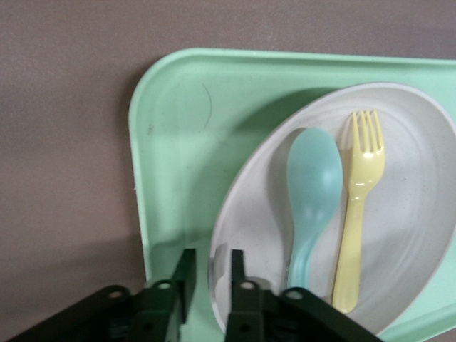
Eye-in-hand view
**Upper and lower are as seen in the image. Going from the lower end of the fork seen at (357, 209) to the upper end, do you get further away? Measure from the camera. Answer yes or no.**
no

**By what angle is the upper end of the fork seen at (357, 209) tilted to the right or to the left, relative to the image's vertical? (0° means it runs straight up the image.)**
to the right by 9°

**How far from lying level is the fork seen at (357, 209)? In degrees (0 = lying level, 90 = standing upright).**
4°

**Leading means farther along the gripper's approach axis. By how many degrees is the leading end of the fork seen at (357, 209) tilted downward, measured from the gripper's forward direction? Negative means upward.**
71

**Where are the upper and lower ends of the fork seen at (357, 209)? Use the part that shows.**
(372, 110) and (340, 311)

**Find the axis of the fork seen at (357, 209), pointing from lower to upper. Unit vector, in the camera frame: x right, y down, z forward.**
(-0.05, -0.92, -0.39)

